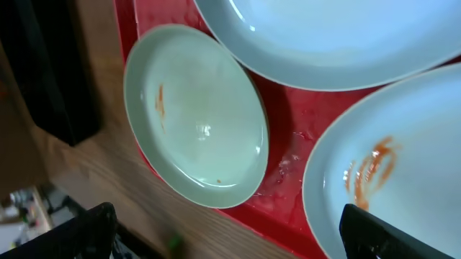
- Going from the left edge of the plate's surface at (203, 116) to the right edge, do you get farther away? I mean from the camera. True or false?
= False
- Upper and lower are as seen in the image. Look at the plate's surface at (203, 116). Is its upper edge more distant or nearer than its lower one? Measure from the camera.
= Nearer
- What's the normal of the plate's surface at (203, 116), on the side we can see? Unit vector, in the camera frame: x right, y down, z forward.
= (-0.56, 0.36, -0.75)
